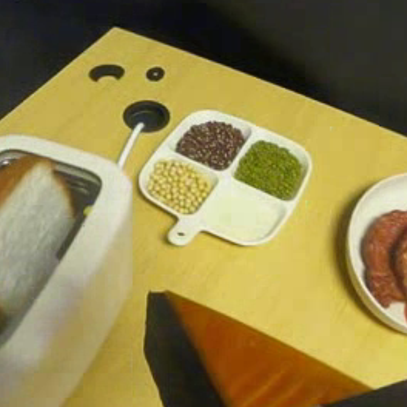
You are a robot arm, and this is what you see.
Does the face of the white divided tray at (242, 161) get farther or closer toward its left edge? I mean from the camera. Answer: closer
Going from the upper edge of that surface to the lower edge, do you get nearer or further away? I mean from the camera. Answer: nearer
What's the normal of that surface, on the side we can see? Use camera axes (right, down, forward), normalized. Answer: x=0.12, y=-0.52, z=-0.84
